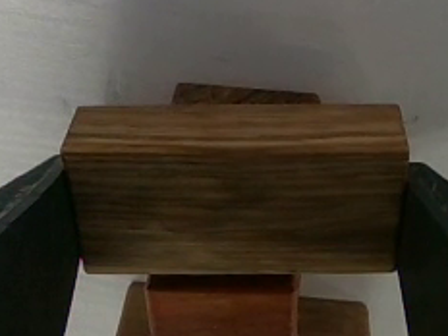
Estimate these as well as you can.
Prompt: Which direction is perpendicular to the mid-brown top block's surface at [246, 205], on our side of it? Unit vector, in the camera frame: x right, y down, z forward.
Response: (-0.08, 0.57, -0.82)

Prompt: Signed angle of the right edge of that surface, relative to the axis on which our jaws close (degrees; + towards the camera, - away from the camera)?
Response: 1

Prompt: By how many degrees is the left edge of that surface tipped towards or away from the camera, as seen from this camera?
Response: Away from the camera by 4 degrees.

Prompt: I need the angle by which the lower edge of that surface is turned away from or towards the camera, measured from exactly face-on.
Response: Away from the camera by 37 degrees.

